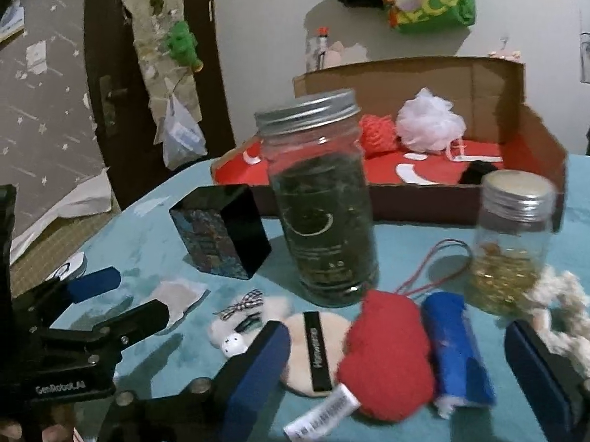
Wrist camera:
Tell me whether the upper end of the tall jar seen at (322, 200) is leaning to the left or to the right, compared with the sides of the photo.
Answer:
Left.
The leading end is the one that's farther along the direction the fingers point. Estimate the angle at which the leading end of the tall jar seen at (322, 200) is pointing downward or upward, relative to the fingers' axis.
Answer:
72 degrees down.
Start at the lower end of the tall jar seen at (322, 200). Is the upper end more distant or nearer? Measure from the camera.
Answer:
Nearer.
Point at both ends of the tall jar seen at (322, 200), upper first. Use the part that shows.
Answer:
(304, 95) and (346, 305)
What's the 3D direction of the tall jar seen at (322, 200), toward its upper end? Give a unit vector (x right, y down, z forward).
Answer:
[-0.23, -0.87, -0.43]
